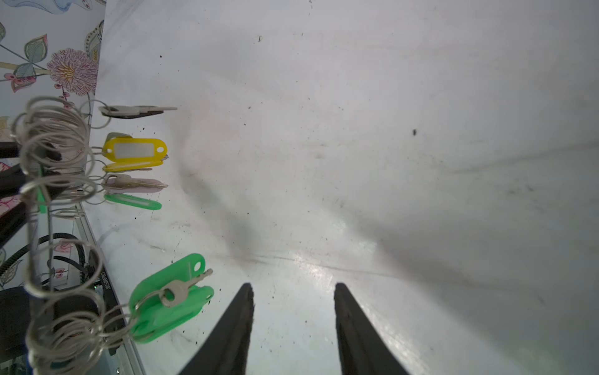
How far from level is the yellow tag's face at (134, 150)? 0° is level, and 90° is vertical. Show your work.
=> Normal (right, down, forward): x=0.68, y=0.12, z=-0.72
Up: x=-0.55, y=0.03, z=-0.83
Result: 77°
